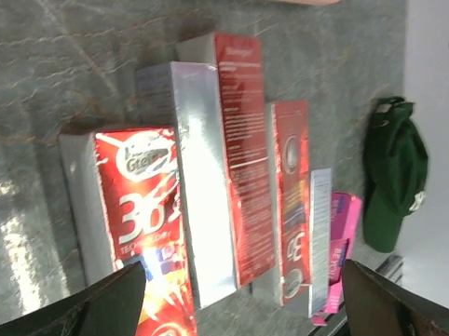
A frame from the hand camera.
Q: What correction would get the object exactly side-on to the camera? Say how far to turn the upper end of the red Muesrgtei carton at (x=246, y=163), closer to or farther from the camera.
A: turn it farther from the camera by 8 degrees
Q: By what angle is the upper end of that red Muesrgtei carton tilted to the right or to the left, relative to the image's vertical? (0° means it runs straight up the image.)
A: left by 5 degrees
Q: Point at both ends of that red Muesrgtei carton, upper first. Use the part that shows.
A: (x=235, y=29) and (x=257, y=284)
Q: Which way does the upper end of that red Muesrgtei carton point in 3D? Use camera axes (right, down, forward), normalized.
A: (-0.10, -0.99, -0.13)
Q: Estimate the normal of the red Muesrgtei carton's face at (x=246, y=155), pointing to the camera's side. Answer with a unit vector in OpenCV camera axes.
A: (0.73, 0.02, -0.68)
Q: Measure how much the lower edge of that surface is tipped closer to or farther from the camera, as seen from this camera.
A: 0 degrees
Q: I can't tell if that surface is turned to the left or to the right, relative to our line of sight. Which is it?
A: right
